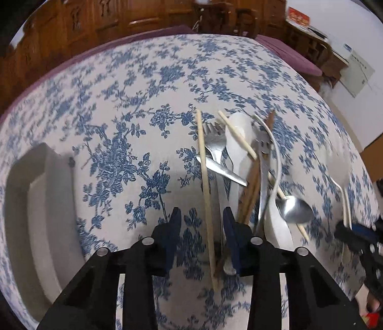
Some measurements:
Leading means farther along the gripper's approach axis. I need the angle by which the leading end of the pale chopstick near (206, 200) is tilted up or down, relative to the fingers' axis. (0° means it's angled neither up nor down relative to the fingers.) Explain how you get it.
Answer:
Ends: upper (198, 109); lower (214, 291)
Axis, lower to upper (right, down, forward): x=-0.06, y=-0.92, z=0.38
Fingers: x=0.06, y=-0.22, z=0.97
Result: 55° up.
